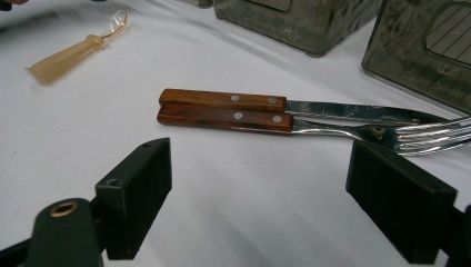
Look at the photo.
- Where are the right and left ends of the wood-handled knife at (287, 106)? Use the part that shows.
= (445, 121) and (159, 94)
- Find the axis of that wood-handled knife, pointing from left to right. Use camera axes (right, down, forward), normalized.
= (0.98, 0.12, -0.17)
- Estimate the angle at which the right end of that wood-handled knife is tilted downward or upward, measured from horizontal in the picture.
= Down by 6 degrees.
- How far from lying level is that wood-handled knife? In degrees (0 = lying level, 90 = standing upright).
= 4 degrees.
